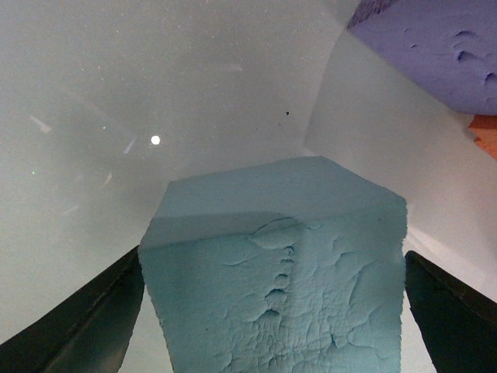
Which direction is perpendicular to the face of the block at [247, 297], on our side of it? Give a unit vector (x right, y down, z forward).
(0.03, 0.21, -0.98)
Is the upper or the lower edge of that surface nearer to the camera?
The upper edge
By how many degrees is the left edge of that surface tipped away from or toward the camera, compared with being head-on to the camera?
2° toward the camera
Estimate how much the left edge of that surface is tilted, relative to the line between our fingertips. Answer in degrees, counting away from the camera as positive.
-2
